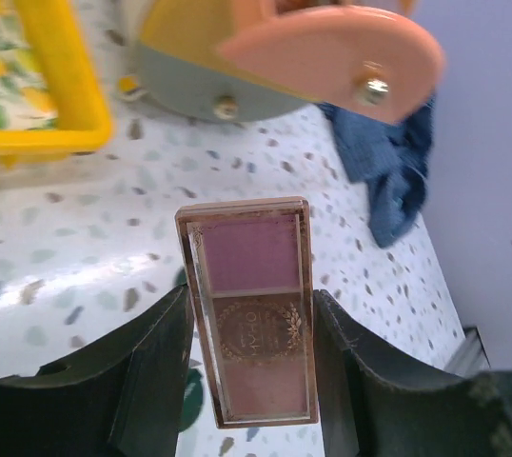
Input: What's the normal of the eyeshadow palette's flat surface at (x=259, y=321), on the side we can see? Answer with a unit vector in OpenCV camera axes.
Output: x=-0.05, y=0.37, z=-0.93
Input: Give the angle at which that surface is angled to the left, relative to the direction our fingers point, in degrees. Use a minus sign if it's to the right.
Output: 1
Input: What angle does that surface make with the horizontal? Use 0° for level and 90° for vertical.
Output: 59 degrees
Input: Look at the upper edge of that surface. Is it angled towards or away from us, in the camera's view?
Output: towards
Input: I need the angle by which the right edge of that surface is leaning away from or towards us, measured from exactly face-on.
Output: towards by 2 degrees
